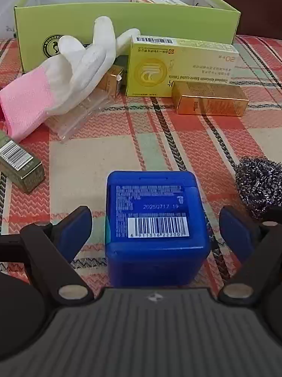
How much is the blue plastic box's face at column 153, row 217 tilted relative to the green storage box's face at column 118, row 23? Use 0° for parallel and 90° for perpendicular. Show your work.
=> Normal (right, down, forward): x=0.05, y=-0.59, z=-0.81
Other normal: x=0.20, y=0.81, z=-0.55
Result: 89 degrees.
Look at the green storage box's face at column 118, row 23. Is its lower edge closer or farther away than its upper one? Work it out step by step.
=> Normal (right, down, forward): x=0.20, y=0.81, z=-0.55
Result: Farther away.
